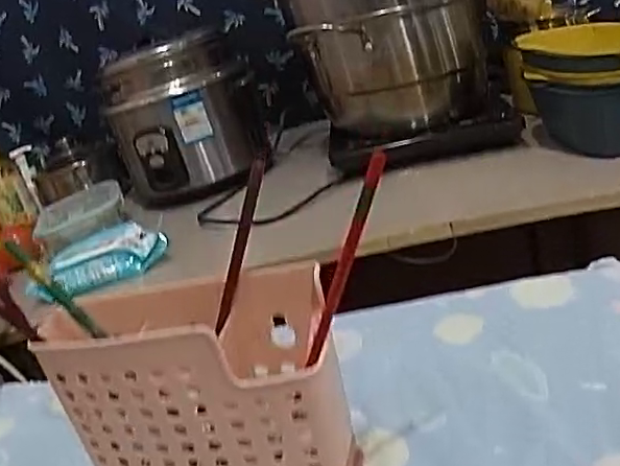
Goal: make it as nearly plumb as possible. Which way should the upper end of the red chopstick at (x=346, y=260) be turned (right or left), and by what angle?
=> turn it 33° left
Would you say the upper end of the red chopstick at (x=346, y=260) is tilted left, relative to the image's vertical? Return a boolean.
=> false
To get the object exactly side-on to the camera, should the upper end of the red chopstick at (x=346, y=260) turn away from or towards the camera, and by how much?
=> turn it 10° away from the camera
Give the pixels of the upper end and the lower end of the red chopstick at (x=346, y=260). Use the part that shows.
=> (x=381, y=150) and (x=308, y=369)
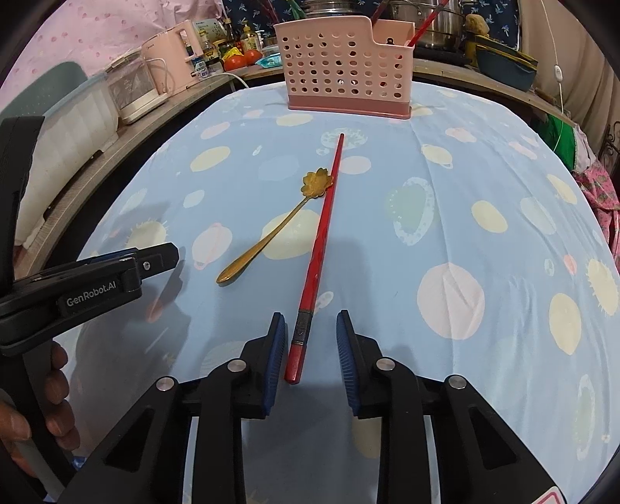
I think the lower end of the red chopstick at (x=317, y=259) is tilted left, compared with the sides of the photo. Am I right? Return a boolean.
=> true
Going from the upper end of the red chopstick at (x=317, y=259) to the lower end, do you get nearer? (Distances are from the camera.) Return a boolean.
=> true
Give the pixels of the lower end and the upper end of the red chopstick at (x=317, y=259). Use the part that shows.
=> (x=290, y=384) and (x=342, y=133)
